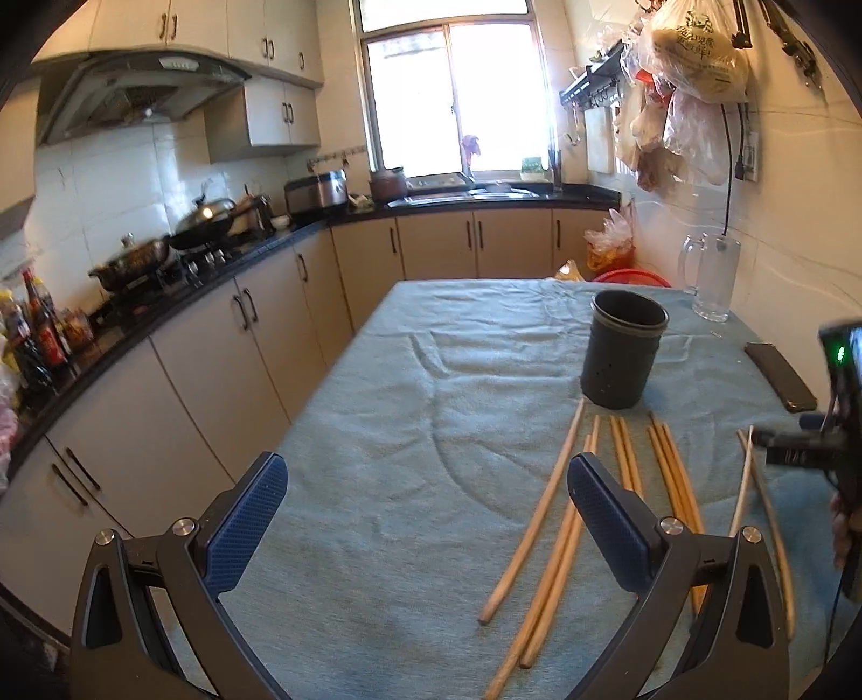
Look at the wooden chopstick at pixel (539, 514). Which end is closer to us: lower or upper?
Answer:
lower
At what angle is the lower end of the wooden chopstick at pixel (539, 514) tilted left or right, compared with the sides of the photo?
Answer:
24 degrees left
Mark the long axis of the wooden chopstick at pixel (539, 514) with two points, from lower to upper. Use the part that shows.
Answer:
(481, 623) and (583, 398)
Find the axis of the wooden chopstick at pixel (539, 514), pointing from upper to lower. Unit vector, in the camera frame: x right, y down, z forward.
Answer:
[-0.53, 0.46, -0.71]
